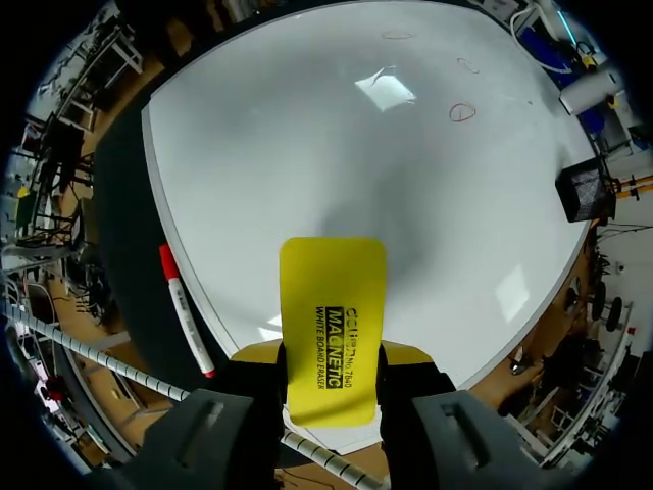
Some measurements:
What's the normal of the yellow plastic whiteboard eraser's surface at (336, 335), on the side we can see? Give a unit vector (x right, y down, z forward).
x=0.00, y=-0.08, z=-1.00
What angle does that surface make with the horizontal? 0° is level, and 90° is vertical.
3 degrees
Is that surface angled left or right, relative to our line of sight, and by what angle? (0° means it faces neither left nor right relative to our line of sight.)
right by 3 degrees
